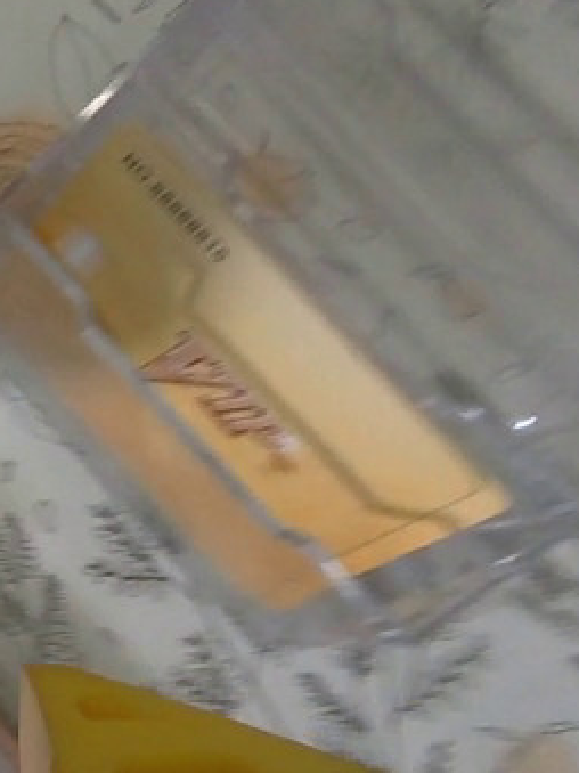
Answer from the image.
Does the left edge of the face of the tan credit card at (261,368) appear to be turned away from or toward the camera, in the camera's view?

Away from the camera

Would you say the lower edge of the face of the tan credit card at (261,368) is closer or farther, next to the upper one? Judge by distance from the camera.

Farther

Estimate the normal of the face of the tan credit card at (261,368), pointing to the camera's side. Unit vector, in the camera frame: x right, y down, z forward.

(-0.27, 0.42, -0.87)

